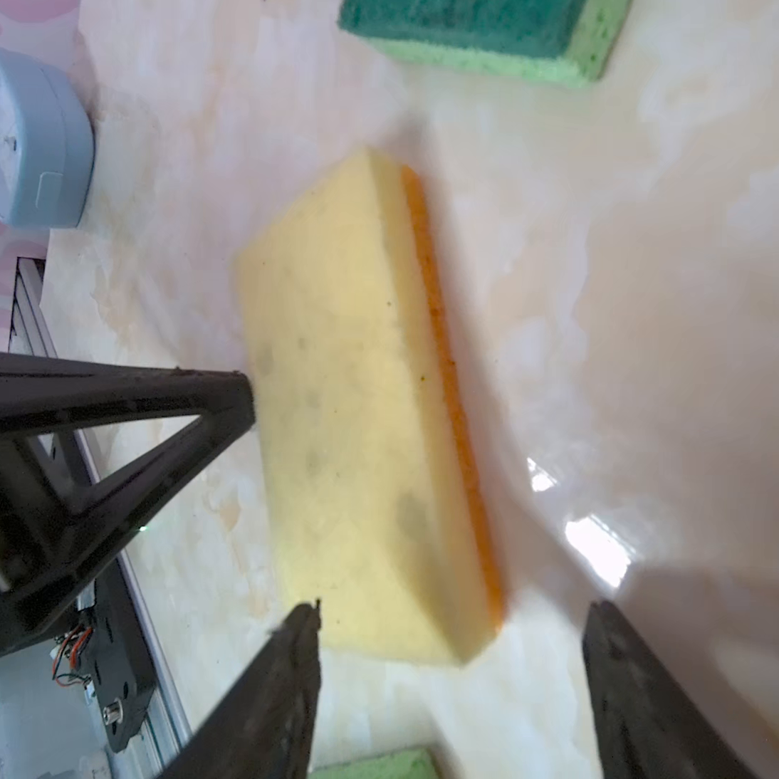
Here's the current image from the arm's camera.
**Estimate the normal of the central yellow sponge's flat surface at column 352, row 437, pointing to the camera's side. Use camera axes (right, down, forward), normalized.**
[-0.70, 0.05, -0.71]

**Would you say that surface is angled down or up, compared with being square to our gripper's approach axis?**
Up

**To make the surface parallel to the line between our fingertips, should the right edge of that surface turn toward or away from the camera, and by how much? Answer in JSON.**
{"turn": "away", "degrees": 38}

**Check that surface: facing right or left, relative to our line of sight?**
Left

